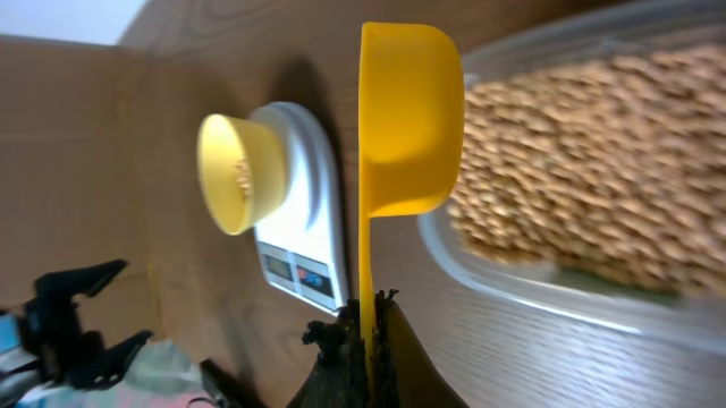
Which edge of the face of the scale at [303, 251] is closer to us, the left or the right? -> right
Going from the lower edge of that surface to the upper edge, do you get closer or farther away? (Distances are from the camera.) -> closer
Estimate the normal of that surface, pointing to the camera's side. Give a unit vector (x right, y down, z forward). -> x=-0.70, y=0.29, z=-0.65
